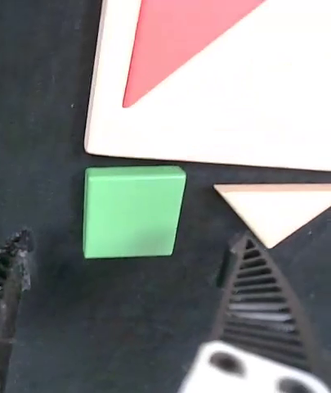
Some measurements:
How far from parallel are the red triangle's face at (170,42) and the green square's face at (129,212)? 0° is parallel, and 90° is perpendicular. 2°.
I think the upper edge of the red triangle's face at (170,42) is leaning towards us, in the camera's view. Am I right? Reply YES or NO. YES
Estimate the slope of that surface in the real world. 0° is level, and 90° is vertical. 2°.
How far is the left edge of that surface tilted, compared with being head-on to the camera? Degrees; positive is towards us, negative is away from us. 21
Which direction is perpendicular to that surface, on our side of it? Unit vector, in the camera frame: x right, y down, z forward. [0.33, 0.49, -0.81]
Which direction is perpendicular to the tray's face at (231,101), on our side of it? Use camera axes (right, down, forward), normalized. [0.33, 0.43, -0.84]
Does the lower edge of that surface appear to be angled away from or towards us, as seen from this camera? Away.
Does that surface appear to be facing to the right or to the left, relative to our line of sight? Right.
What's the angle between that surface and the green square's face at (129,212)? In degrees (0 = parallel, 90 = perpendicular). 3°.
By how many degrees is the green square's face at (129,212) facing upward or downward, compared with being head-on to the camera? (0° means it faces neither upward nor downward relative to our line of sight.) Down by 32°.
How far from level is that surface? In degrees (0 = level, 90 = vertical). 1°.
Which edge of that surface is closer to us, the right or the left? Left.
